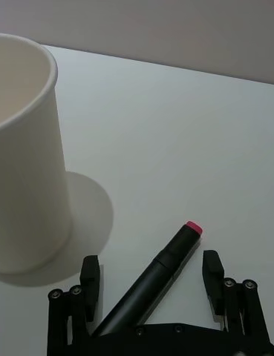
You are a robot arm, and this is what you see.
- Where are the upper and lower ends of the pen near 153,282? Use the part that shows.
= 198,225 and 101,345
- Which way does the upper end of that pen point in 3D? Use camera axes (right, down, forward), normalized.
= [0.64, -0.58, 0.50]
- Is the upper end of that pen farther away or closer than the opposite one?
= farther away
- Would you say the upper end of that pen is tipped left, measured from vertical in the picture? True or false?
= false
